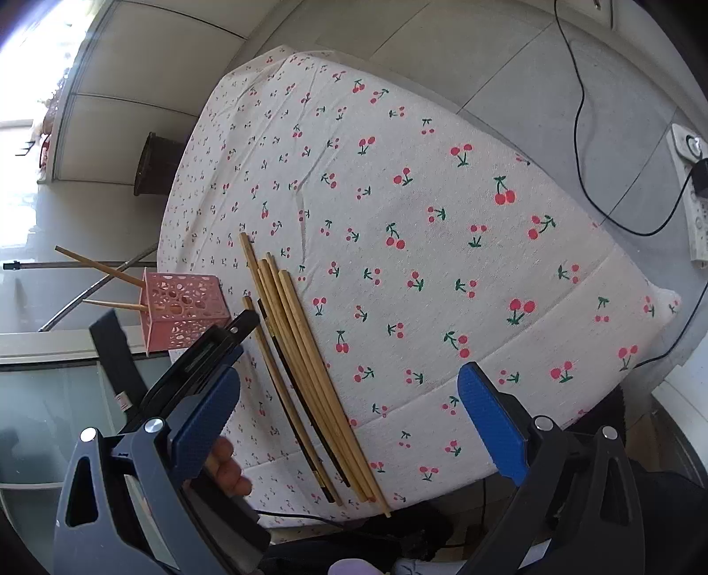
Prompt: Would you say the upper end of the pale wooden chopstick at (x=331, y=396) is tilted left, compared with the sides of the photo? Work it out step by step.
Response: Ends: upper (x=282, y=270); lower (x=388, y=515)
Result: yes

